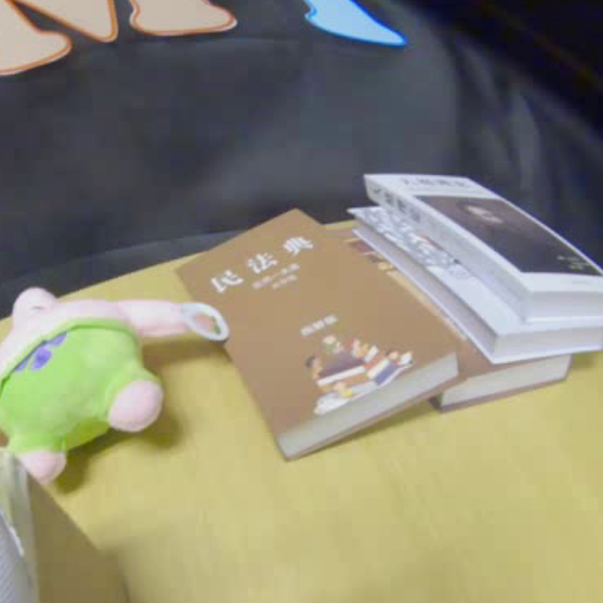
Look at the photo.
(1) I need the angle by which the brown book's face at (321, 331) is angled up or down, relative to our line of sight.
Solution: 42° up.
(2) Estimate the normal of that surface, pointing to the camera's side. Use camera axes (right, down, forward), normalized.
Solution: x=-0.28, y=-0.69, z=-0.67
